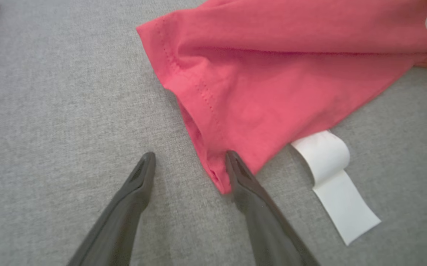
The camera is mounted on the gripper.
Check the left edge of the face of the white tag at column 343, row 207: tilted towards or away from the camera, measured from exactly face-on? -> Towards
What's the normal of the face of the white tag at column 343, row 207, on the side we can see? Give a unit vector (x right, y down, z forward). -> x=0.19, y=-0.34, z=-0.92
